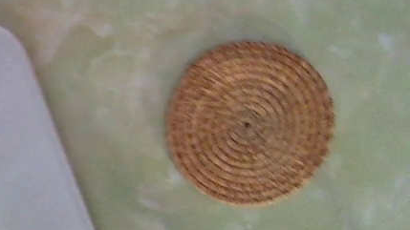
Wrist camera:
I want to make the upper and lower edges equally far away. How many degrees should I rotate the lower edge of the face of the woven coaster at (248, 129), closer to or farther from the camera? turn it 3 degrees closer to the camera
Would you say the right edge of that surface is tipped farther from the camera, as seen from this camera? yep
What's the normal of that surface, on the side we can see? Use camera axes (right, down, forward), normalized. (0.17, 0.01, -0.98)
